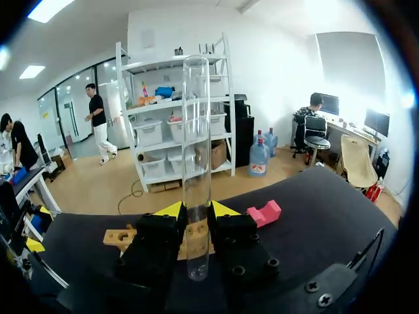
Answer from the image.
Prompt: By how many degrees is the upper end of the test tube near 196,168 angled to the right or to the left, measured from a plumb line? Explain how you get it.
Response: Ends: upper 195,55; lower 200,280
Axis, lower to upper (right, down, forward): x=-0.02, y=-1.00, z=0.02
Up: x=-0.05, y=-0.90, z=-0.44
Result: To the right by 5 degrees

